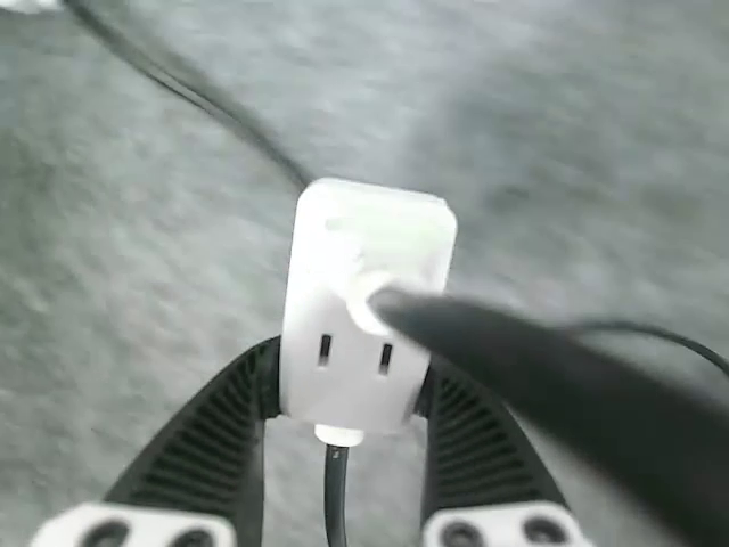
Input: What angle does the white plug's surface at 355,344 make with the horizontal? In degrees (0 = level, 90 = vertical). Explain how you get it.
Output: Normal (right, down, forward): (-0.08, 0.30, -0.95)
Up: (-0.04, 0.30, -0.95)
Result: 3°.
